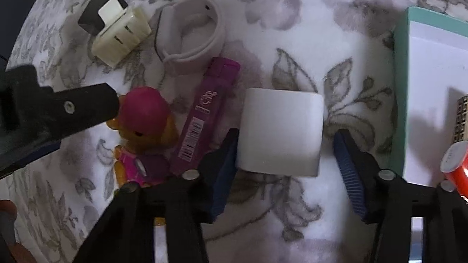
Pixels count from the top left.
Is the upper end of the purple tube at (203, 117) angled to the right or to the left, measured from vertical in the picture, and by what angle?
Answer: Right by 22°
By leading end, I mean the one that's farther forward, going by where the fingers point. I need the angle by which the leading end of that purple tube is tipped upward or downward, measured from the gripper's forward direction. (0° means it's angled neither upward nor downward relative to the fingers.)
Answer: Up by 53°
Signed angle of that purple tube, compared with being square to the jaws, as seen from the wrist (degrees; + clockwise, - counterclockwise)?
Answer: 22
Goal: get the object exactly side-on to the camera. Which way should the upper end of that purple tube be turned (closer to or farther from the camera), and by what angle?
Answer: Turn it closer to the camera by 3°
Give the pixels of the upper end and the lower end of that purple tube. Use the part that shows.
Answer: (229, 58) and (181, 178)
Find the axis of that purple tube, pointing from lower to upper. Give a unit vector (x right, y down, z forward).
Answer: x=0.35, y=-0.93, z=0.05
